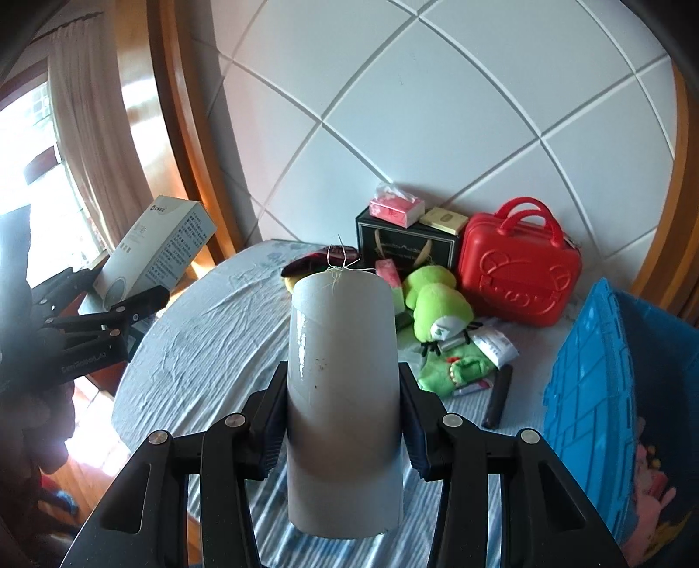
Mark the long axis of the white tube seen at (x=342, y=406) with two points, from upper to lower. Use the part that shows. (x=343, y=270) and (x=342, y=538)
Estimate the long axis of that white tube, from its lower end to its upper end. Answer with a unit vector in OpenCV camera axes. (-0.01, -0.91, 0.41)
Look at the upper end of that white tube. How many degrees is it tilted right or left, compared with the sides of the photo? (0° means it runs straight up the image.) 0 deg
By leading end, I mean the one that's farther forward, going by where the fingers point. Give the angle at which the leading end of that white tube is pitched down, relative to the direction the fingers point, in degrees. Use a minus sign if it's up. -54
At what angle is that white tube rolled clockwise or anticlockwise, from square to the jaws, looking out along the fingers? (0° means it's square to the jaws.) 0 deg
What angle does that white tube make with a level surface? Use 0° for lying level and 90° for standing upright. 26 deg
